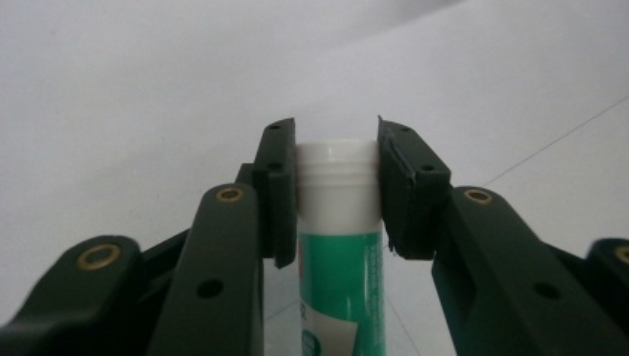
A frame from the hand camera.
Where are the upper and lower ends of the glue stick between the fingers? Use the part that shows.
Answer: (337,140) and (343,355)
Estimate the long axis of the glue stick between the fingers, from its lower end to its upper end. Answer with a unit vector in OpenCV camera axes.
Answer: [-0.02, -1.00, 0.01]
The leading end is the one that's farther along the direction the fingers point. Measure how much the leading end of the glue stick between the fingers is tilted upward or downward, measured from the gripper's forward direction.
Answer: up by 72°
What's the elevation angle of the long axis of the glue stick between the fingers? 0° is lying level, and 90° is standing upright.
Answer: 16°
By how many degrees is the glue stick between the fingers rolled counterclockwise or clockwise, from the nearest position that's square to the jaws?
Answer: CCW by 1°
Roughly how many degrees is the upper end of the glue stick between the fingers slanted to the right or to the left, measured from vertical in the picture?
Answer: left by 1°
